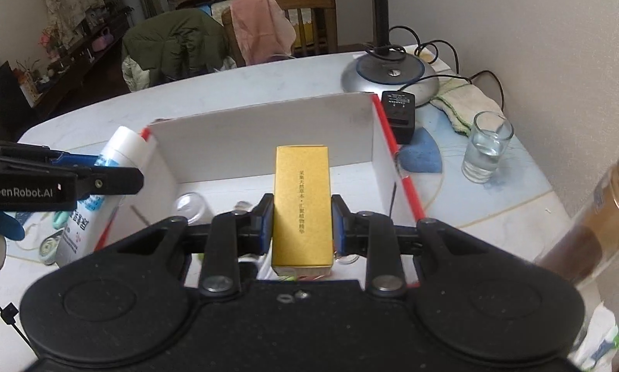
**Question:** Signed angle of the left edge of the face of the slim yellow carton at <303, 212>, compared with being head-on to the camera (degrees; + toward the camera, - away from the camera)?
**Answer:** -1

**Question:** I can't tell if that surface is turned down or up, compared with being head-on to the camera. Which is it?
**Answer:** Up

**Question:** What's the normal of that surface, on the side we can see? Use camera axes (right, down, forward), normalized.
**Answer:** x=0.01, y=-0.48, z=-0.88

